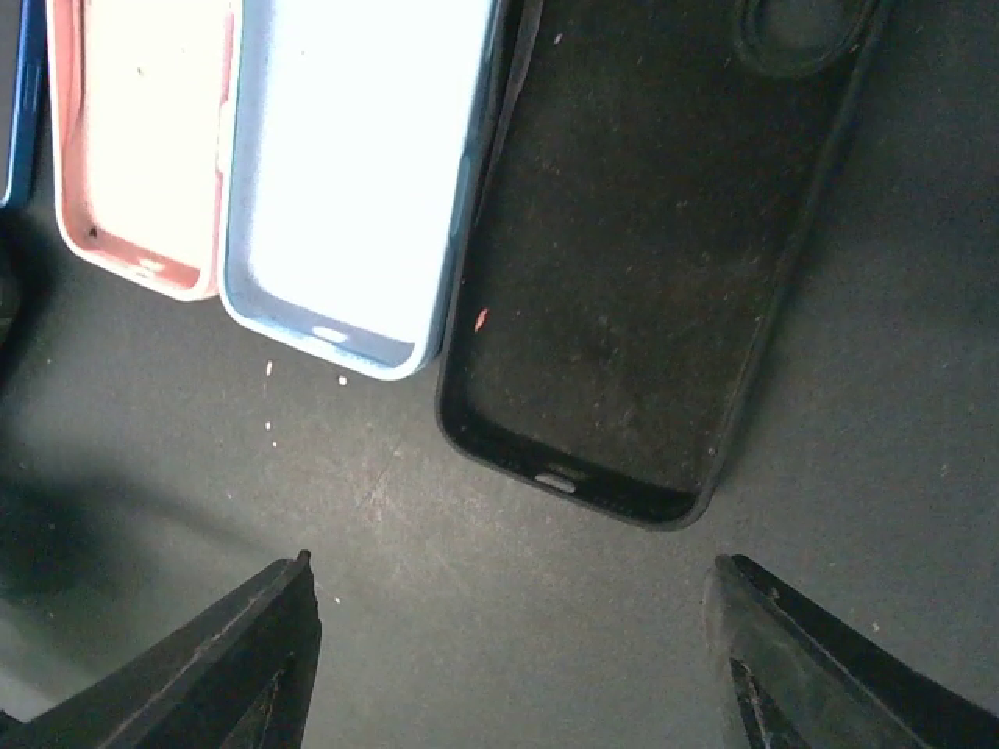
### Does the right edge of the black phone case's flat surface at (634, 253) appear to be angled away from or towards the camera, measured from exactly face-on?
Towards

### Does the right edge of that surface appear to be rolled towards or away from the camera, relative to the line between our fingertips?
Towards

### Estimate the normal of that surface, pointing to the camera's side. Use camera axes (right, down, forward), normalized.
x=-0.38, y=0.24, z=-0.89

